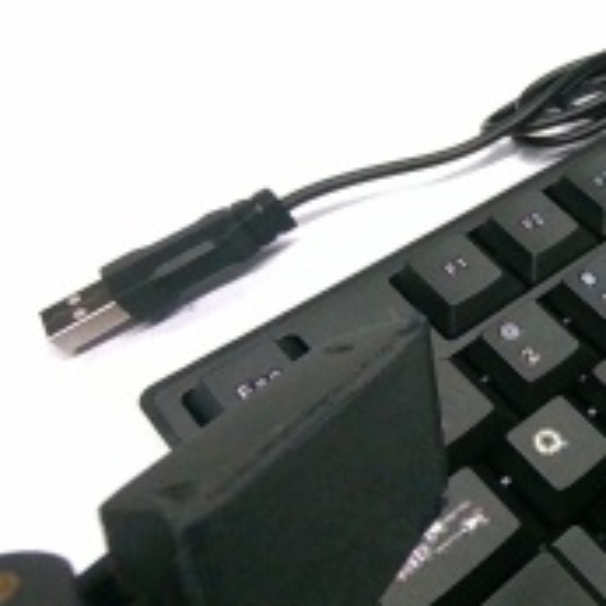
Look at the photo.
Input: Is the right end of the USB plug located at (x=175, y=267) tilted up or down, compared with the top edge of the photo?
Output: Up.
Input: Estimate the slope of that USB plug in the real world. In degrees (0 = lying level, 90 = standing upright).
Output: 7 deg.
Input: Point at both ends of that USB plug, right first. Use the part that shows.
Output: (x=281, y=205) and (x=51, y=339)
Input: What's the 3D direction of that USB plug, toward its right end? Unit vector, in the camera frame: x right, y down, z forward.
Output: [0.80, -0.60, 0.07]
